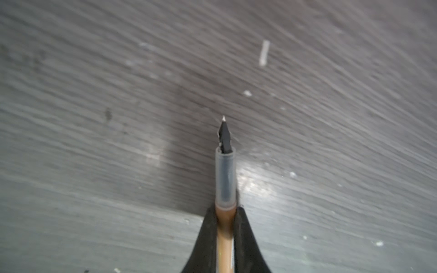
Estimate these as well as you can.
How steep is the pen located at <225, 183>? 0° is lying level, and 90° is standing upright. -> 7°
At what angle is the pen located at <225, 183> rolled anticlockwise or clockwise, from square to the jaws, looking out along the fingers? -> 1° anticlockwise
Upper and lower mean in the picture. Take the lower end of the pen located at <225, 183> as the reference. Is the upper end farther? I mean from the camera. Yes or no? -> no
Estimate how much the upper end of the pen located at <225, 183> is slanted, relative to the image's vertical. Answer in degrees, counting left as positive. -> 1
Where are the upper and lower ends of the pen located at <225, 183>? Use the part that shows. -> <224, 115> and <226, 272>
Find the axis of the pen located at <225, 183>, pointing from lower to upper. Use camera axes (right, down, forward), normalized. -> x=-0.02, y=-0.96, z=-0.27
